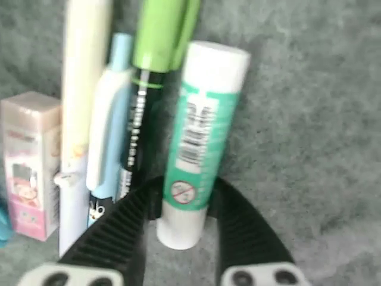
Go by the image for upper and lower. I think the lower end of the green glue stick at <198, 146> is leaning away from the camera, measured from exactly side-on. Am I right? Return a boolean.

True

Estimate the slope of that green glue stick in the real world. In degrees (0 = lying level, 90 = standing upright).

0°.

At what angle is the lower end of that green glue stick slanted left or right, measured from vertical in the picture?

Left by 14°.

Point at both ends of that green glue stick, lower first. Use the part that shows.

<172, 248> and <223, 45>

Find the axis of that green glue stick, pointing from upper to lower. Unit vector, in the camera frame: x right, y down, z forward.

[-0.21, 0.89, 0.41]

